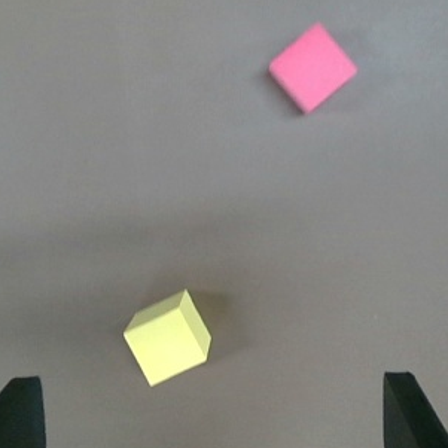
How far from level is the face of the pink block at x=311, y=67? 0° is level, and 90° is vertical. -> 2 degrees
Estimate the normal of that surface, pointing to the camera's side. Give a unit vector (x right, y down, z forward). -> (-0.07, 0.15, -0.99)
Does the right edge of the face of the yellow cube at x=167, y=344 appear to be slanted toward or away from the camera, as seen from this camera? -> toward
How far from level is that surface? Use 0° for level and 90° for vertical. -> 1 degree
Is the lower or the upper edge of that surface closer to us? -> upper
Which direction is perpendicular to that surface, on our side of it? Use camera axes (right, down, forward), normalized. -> (-0.09, 0.17, -0.98)
